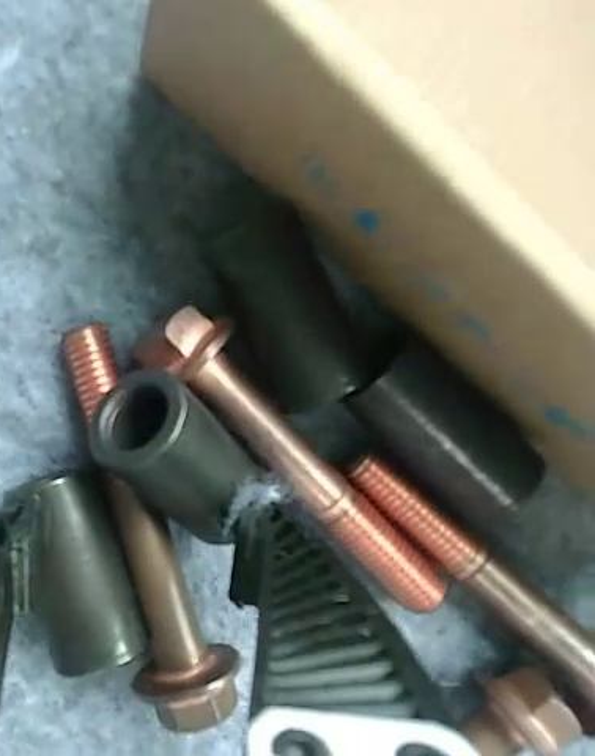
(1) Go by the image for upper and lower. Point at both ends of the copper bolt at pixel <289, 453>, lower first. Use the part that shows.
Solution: <434, 608> and <164, 318>
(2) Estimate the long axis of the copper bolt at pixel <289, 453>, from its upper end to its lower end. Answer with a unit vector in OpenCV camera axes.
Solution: [0.62, 0.71, 0.35]
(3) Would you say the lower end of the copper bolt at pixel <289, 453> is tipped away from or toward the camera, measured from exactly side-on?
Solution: away from the camera
